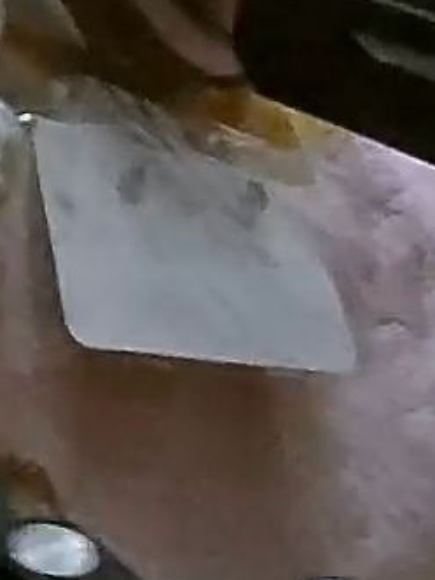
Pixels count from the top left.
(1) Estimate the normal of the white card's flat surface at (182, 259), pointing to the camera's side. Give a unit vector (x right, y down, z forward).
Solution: (0.61, -0.45, -0.65)
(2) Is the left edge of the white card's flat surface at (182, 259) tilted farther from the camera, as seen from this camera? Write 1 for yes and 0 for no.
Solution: 0
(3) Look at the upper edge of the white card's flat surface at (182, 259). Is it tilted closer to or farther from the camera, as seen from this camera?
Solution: Farther
